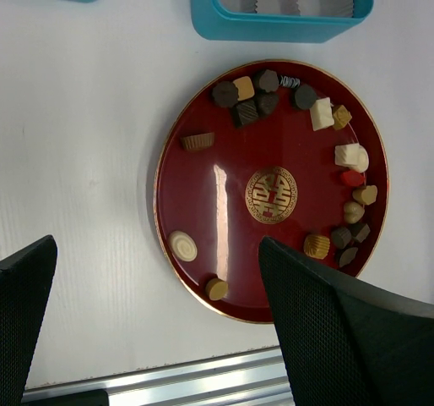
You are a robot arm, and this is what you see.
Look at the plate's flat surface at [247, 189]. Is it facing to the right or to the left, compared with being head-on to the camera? to the right
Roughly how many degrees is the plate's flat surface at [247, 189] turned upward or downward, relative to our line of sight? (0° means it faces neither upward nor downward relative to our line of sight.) 4 deg downward
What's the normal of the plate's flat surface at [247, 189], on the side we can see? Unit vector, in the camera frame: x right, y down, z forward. x=0.39, y=0.10, z=-0.92
